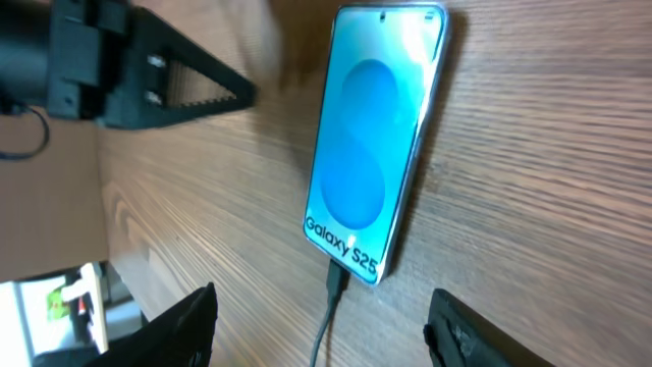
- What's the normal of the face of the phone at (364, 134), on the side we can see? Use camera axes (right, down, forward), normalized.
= (-0.70, 0.15, -0.70)
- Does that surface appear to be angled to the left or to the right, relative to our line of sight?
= Left.
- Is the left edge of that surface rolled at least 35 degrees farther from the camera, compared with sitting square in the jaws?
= Yes.
